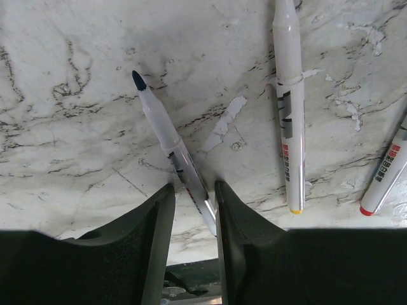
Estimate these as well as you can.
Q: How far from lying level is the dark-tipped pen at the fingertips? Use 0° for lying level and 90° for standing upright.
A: 2 deg
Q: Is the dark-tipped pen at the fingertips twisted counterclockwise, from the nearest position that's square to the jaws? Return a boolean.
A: true
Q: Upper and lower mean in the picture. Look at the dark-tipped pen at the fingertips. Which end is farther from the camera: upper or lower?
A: lower
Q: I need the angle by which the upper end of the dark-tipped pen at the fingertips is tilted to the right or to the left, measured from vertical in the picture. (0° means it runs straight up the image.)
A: left by 28 deg
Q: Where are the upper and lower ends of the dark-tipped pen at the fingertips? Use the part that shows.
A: (x=133, y=70) and (x=220, y=233)
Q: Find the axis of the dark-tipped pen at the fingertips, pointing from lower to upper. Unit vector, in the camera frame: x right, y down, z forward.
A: (-0.28, -0.67, -0.68)
